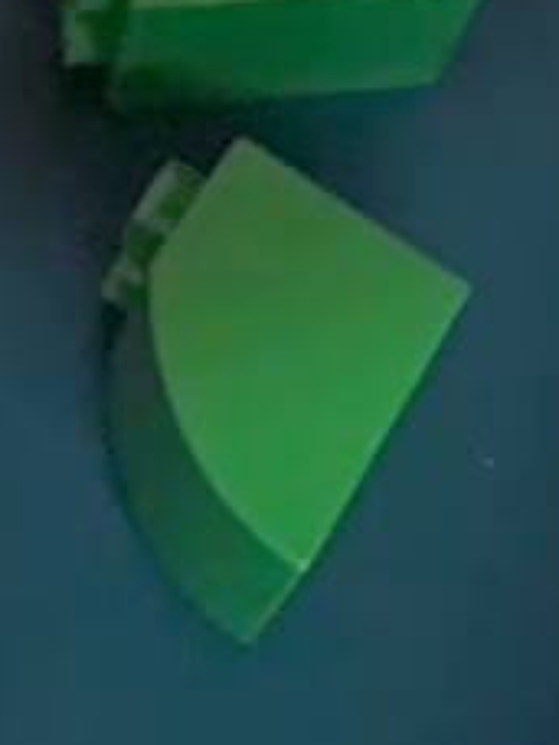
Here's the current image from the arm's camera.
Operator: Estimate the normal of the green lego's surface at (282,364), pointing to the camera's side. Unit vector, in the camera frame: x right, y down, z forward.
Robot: x=0.17, y=-0.27, z=-0.95
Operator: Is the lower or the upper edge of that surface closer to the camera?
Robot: Lower
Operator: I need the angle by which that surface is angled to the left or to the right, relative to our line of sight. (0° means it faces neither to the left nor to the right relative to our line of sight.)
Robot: Right by 10 degrees
